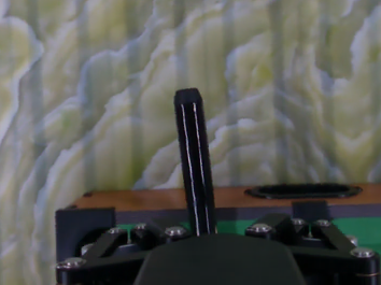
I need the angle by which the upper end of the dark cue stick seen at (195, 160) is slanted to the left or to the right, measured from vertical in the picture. 7 deg left
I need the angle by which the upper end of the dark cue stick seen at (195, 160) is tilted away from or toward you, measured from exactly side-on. 9 deg toward
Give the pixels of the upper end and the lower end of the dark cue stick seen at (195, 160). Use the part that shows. (186, 89) and (204, 234)
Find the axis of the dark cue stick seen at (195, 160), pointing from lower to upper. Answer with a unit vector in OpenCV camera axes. x=-0.13, y=-0.98, z=-0.12
